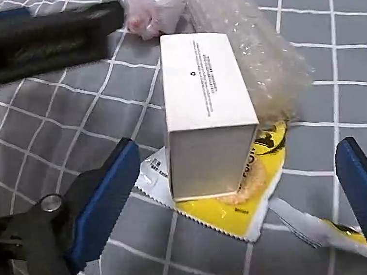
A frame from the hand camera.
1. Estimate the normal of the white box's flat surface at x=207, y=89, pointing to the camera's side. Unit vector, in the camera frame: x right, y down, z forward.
[-0.05, -0.58, -0.81]
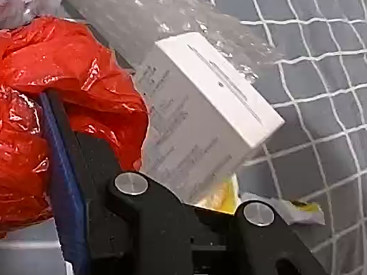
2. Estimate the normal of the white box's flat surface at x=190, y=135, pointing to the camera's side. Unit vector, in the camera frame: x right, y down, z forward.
[-0.47, 0.26, -0.84]
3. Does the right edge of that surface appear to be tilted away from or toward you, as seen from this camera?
Toward
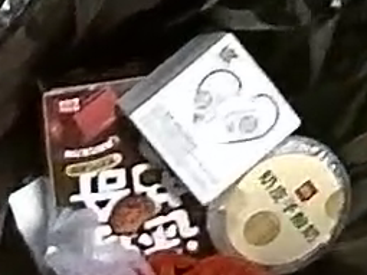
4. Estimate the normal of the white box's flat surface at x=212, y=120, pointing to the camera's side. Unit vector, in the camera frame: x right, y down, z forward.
[0.25, 0.25, -0.93]
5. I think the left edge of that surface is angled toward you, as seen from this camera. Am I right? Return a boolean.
True
